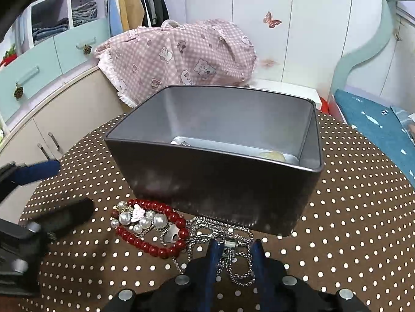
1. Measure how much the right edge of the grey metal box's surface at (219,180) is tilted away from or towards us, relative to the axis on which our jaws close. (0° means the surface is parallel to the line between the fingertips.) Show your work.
Normal (right, down, forward): (-0.37, 0.62, -0.69)
Line between the fingertips: (0.99, -0.01, -0.14)
Result: 16° towards
